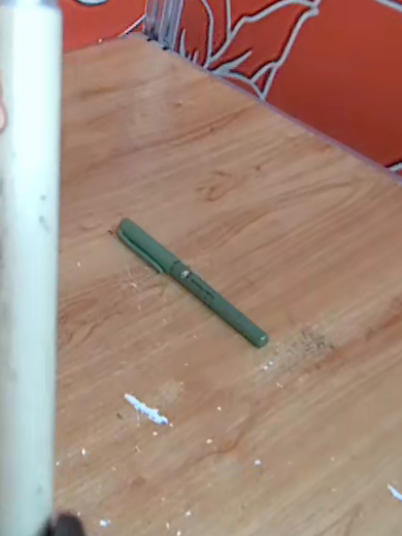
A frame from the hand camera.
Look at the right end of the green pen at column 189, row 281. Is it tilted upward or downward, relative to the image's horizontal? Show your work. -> Ends: right column 266, row 343; left column 118, row 224
Result: downward
